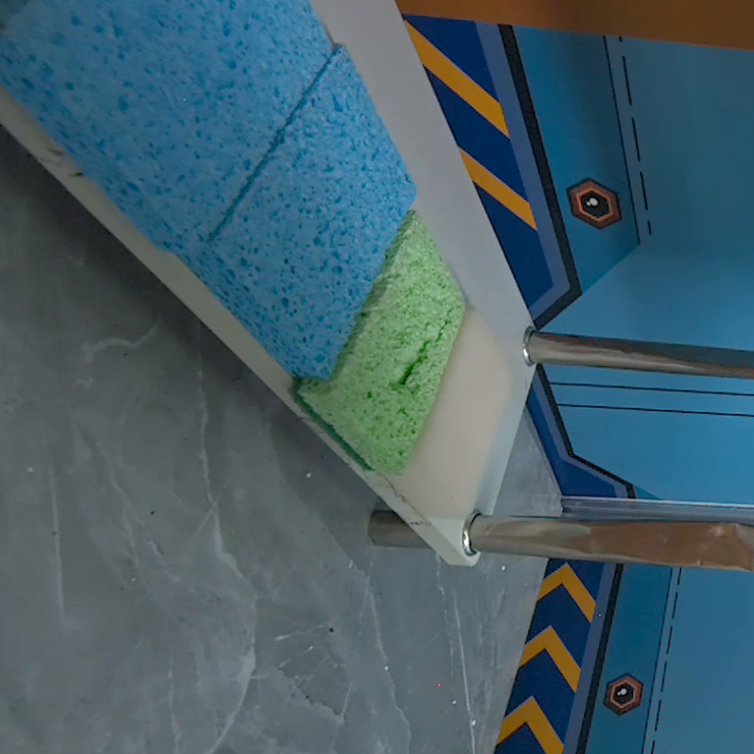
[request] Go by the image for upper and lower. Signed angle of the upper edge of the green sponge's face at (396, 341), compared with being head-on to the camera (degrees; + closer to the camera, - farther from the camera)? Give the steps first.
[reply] Normal (right, down, forward): x=0.86, y=0.04, z=-0.52
Result: 3
